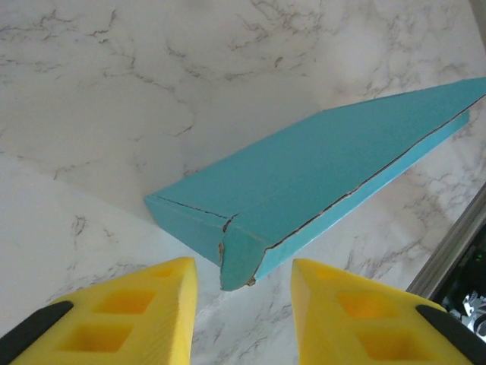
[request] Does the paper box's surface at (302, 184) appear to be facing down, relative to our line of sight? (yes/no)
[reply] no
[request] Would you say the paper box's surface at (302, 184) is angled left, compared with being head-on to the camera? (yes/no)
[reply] yes
